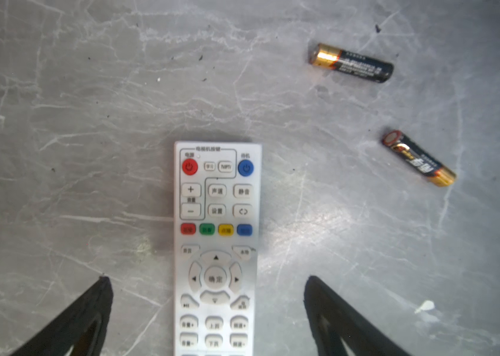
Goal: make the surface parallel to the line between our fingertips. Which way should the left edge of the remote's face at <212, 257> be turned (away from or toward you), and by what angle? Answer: turn it 1° toward me
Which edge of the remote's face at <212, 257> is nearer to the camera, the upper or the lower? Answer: upper
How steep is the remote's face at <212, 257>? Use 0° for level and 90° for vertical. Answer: 1°
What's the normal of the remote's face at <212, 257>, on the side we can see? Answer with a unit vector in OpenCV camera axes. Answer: x=0.19, y=0.14, z=-0.97
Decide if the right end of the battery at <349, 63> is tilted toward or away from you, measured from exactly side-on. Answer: away
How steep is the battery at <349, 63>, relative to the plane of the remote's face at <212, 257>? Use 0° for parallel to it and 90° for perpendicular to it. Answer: 2°
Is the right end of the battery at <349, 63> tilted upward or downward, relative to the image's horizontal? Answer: down
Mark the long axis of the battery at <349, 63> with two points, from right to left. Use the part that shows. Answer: <391, 75> and <312, 52>
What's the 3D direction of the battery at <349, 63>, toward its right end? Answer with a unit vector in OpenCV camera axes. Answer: x=0.95, y=0.27, z=0.18
